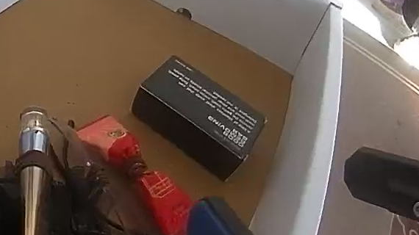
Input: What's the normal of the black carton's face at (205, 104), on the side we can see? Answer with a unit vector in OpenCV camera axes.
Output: (0.33, -0.62, -0.71)
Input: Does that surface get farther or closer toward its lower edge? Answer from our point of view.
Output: closer
